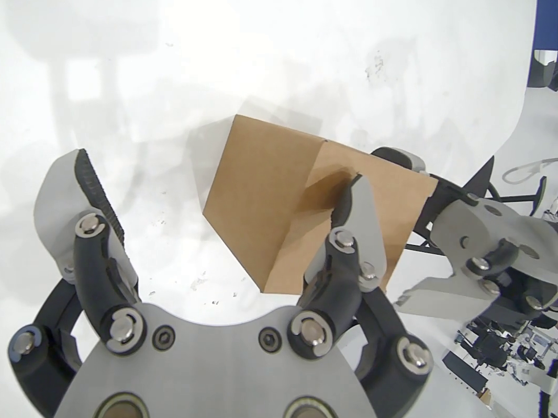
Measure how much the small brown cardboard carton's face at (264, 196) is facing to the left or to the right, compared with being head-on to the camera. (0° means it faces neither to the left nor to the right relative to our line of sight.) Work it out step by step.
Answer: Normal (right, down, forward): x=-0.71, y=-0.06, z=-0.70
Result: left by 49°
